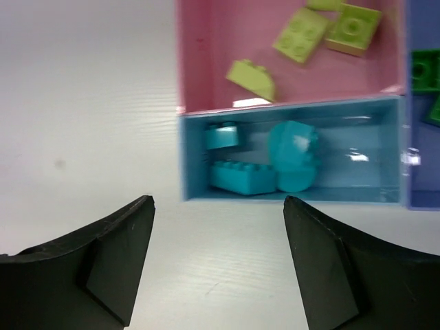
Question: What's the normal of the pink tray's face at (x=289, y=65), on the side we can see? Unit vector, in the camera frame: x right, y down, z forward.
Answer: x=-0.35, y=0.05, z=-0.94

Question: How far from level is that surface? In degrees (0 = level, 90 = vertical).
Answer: 1 degree

